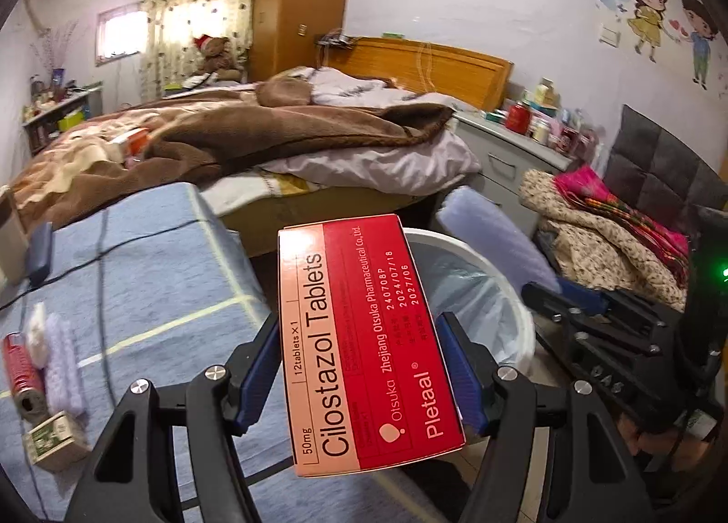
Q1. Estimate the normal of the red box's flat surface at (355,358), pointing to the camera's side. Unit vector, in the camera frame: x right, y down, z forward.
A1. x=0.02, y=-0.55, z=-0.84

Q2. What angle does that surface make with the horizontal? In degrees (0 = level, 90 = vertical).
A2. 14°

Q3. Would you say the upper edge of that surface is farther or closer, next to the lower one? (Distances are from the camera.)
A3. farther

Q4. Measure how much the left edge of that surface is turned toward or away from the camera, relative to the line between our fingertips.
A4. 0°

